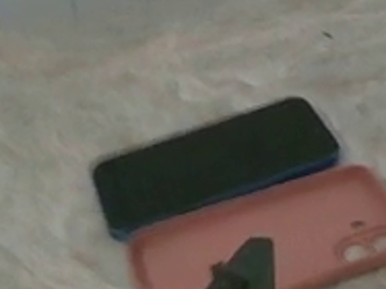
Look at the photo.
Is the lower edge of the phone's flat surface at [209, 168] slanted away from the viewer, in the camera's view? No
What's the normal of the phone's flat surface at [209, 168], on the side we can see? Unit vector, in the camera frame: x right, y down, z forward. (-0.14, -0.75, -0.64)
